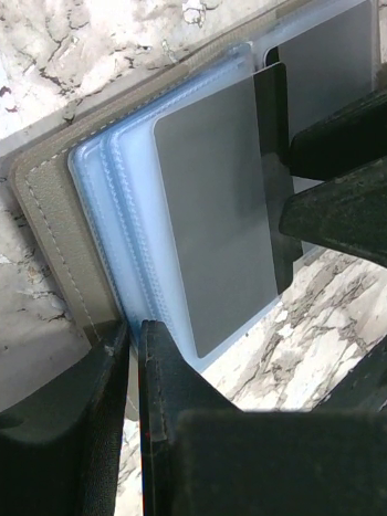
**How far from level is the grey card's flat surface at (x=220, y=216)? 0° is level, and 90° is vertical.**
2 degrees

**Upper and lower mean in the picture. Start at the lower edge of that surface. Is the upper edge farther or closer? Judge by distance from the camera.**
Closer

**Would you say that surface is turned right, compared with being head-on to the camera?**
Yes

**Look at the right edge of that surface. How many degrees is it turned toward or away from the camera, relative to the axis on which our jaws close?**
42 degrees away from the camera

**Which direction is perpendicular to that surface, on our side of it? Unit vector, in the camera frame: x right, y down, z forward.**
x=0.72, y=0.29, z=-0.63

